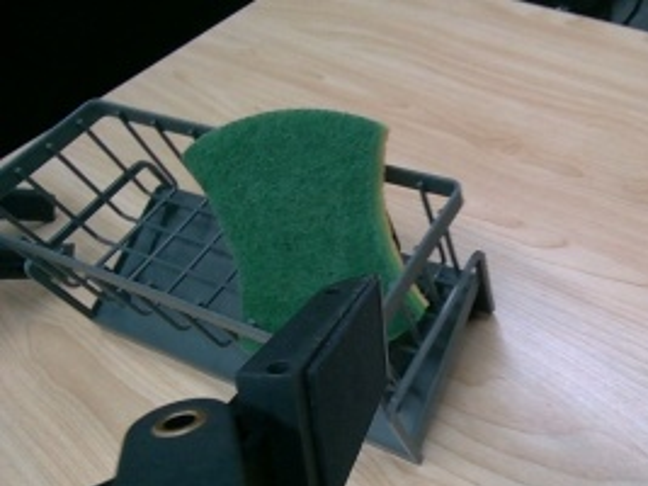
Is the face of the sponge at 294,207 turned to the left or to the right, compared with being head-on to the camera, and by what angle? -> 19° left
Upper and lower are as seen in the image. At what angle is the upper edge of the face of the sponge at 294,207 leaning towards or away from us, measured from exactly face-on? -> 3° towards
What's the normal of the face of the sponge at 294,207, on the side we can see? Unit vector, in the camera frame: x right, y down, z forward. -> [-0.29, 0.11, -0.95]
